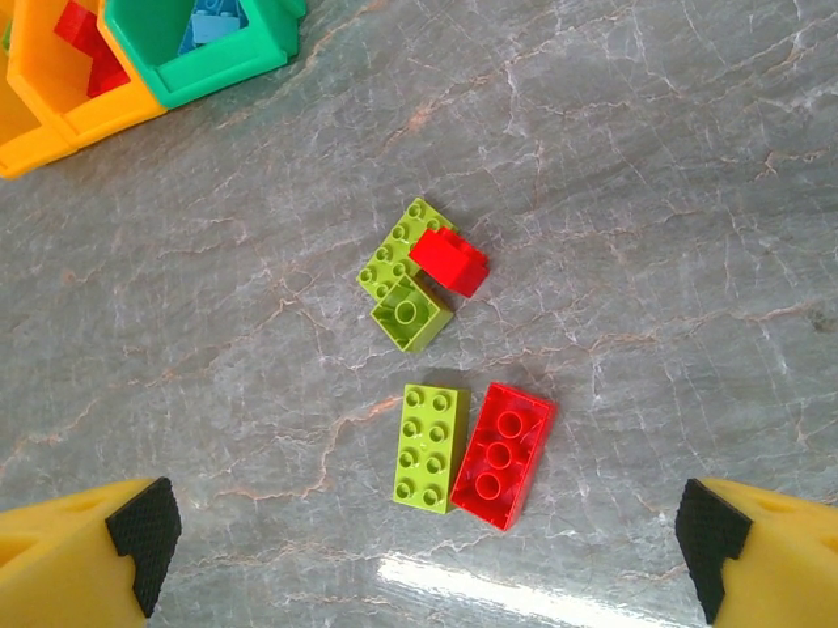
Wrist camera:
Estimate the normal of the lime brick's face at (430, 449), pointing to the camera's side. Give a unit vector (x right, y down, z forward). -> x=-0.45, y=-0.13, z=-0.88
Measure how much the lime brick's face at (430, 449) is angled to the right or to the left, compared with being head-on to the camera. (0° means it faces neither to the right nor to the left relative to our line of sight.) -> left by 26 degrees
